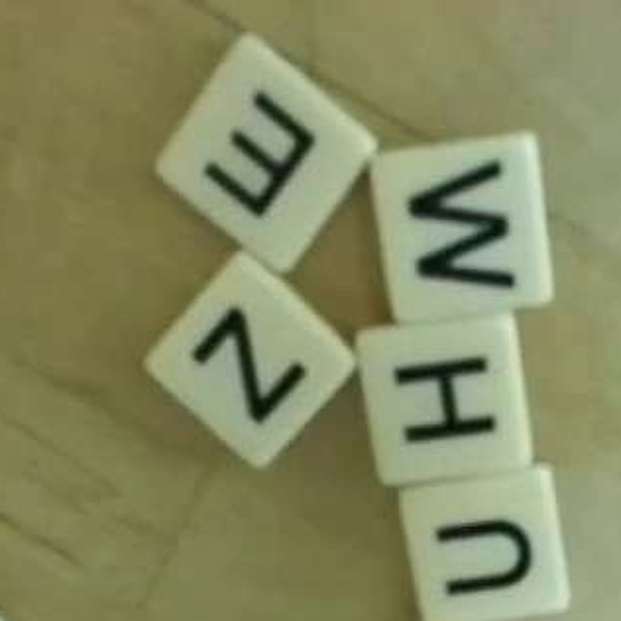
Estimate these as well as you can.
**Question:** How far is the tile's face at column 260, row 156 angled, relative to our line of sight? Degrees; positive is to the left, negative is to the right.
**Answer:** 11

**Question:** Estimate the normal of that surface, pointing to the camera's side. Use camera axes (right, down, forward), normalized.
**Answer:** x=-0.16, y=0.15, z=-0.98

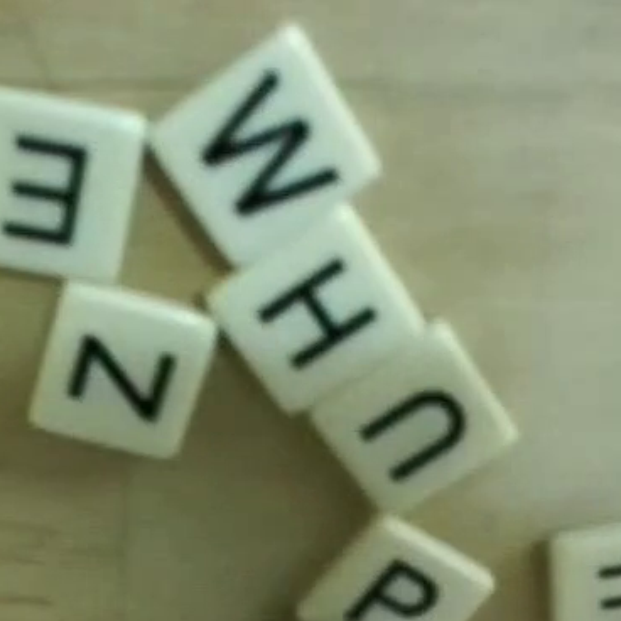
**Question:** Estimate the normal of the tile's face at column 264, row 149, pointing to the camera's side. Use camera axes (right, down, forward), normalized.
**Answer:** x=0.13, y=0.34, z=-0.93

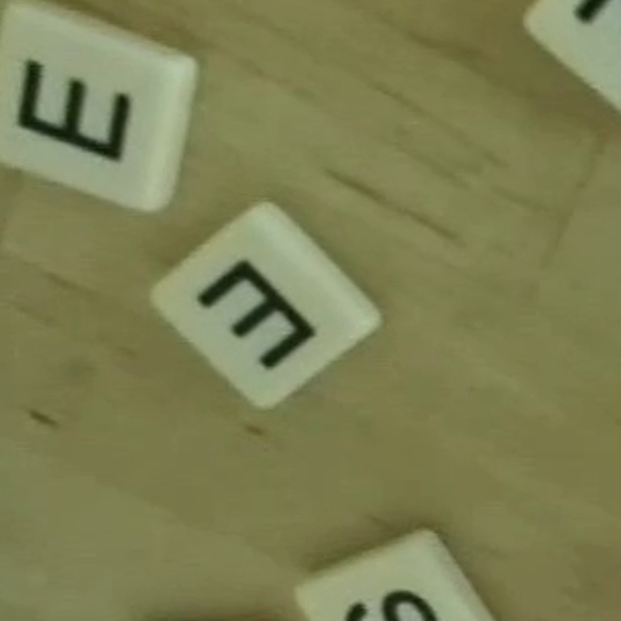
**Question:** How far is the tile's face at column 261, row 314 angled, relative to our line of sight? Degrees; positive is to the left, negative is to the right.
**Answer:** 29

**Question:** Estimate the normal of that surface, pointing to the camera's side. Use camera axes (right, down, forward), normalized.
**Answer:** x=-0.43, y=0.35, z=-0.83

